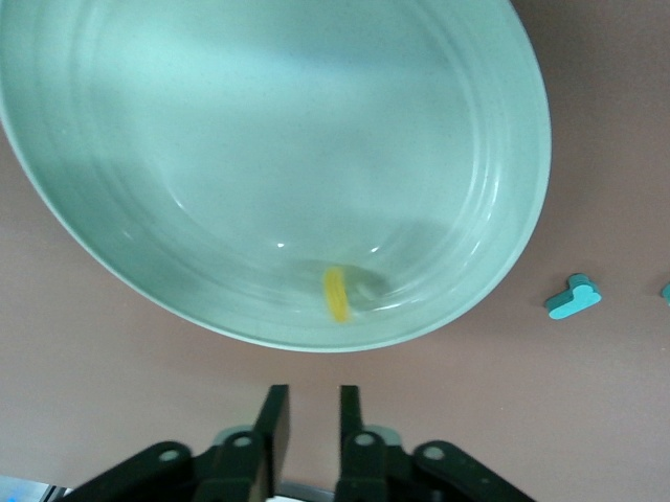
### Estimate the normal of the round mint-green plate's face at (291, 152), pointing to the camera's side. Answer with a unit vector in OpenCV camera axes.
[-0.14, 0.66, -0.74]

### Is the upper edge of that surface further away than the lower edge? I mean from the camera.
no

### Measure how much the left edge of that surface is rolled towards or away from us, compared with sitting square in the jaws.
away from us by 8°

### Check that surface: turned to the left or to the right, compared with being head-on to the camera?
to the left

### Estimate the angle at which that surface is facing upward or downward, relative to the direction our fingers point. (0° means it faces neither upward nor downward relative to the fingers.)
downward by 37°

